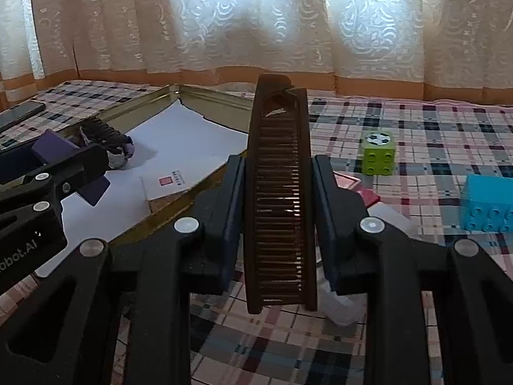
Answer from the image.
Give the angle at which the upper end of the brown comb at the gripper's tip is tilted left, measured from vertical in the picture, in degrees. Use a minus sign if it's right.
0
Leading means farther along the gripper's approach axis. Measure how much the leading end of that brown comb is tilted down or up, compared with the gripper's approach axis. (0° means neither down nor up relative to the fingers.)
Up by 36°
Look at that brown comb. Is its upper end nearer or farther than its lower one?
Farther
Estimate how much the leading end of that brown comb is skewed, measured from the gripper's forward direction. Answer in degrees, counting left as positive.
0
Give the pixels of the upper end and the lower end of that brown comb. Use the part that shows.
280,73 and 280,314
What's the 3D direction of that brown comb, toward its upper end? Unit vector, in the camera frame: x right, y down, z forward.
[0.04, -0.94, 0.34]
